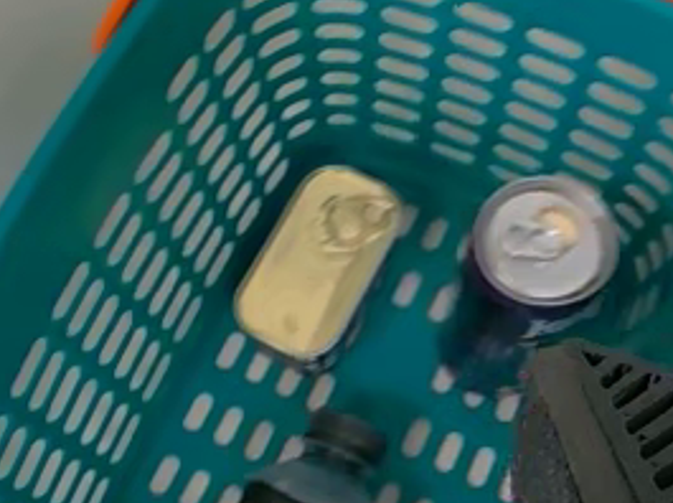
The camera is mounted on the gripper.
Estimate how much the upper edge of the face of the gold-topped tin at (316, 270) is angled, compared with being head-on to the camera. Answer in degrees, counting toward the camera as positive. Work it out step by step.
Normal (right, down, forward): (0.01, -0.37, -0.93)
Result: -20

